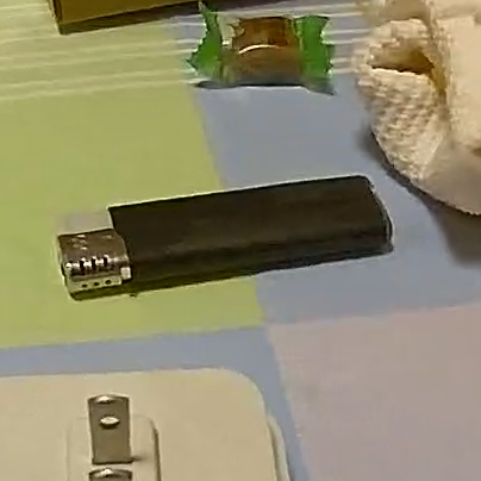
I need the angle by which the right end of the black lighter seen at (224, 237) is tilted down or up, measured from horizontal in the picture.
Up by 8 degrees
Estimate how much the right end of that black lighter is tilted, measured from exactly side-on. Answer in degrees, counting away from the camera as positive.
14
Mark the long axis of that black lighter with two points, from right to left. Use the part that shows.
(391, 215) and (57, 261)
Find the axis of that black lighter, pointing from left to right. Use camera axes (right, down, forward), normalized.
[0.96, -0.13, 0.24]
